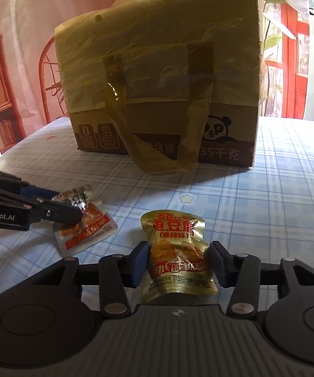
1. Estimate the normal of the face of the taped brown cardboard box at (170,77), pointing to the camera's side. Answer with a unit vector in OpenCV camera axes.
[-0.40, 0.59, -0.70]
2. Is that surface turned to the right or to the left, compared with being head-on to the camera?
Left.
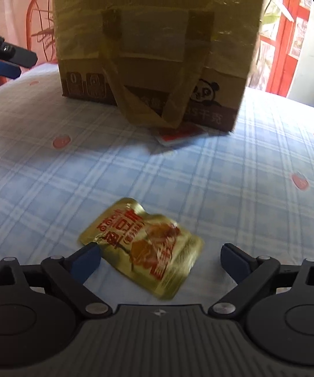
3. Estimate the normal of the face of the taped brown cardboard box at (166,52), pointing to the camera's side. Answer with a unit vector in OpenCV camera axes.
[-0.38, 0.69, -0.62]
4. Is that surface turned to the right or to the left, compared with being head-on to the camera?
Left.
